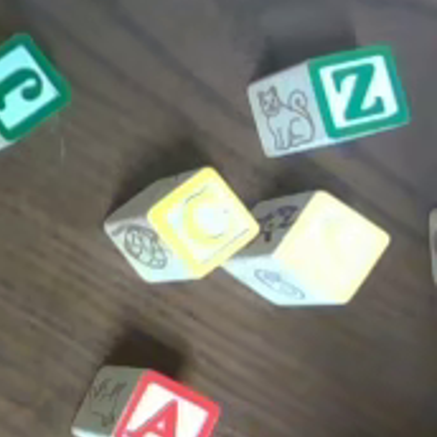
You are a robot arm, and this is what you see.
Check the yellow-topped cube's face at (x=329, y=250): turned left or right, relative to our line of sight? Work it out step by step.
Normal (right, down, forward): [0.55, -0.10, -0.83]
Result: right

